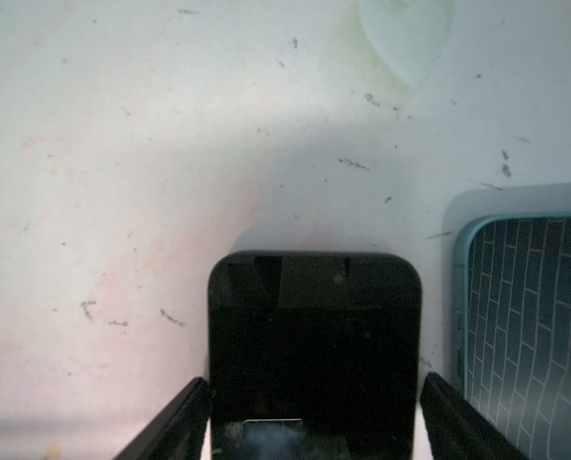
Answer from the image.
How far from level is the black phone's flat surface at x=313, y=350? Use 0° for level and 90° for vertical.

0 degrees

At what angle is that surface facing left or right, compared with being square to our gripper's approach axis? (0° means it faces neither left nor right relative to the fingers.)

1 degree right

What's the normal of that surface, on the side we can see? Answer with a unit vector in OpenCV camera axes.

x=-0.08, y=0.02, z=-1.00

